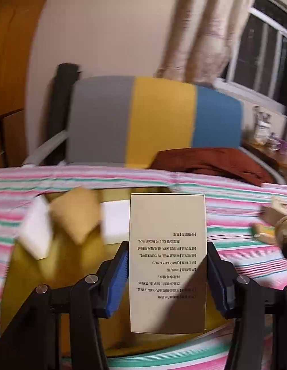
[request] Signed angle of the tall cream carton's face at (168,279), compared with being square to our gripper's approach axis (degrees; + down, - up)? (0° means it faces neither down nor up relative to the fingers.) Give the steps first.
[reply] Normal (right, down, forward): (-0.12, -0.42, -0.90)
Fingers: (0.12, -0.19, 0.97)
Result: -36
